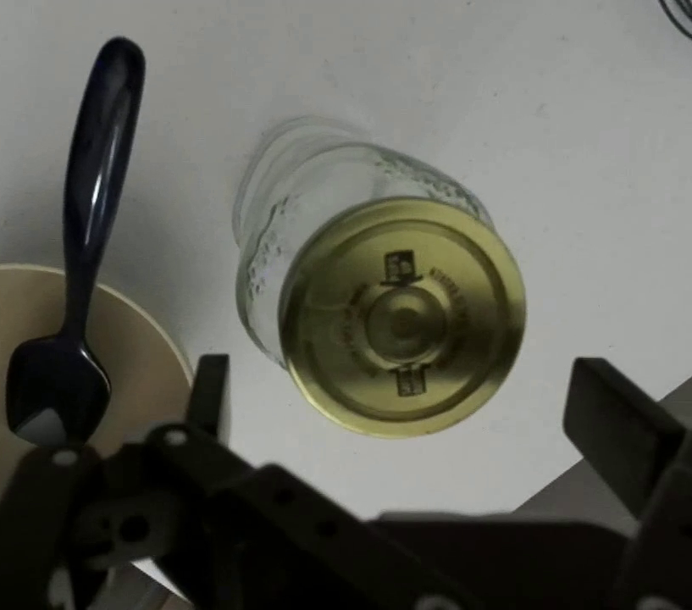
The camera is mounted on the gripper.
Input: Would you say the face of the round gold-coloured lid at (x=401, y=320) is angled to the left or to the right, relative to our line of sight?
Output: to the right
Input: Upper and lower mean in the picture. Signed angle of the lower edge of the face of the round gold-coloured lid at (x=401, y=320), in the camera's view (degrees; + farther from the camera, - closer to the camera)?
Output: 16
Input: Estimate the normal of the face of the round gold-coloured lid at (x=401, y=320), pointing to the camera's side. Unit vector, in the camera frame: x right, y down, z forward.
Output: x=0.14, y=0.24, z=-0.96
